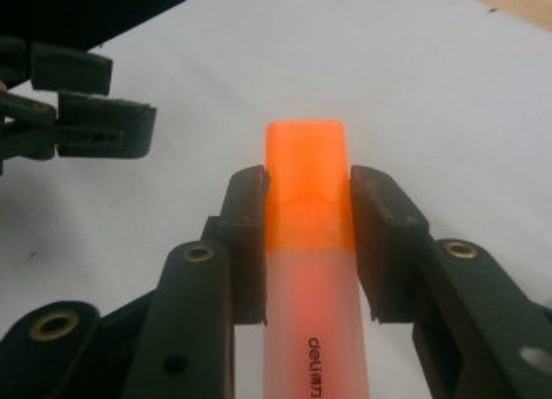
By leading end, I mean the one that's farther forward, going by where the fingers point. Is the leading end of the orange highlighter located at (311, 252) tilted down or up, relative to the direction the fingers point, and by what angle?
Up by 48°

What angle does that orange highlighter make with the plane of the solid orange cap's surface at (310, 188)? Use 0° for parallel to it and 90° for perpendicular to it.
0°

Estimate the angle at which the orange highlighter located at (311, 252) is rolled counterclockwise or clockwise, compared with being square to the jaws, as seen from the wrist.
0°

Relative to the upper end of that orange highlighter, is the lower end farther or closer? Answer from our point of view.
Closer

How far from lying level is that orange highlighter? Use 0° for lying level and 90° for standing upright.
8°

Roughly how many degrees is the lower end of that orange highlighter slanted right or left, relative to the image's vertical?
Right by 1°

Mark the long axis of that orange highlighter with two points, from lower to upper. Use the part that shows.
(315, 398) and (308, 120)

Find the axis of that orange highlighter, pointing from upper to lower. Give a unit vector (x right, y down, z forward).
[-0.02, 0.91, -0.41]

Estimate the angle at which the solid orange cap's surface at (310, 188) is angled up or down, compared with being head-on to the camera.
Up by 26°

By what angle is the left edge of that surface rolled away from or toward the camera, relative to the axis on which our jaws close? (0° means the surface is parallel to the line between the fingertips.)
Away by 1°

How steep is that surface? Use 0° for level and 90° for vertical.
9°

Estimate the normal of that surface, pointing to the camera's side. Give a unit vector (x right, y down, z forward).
[-0.02, -0.42, -0.91]

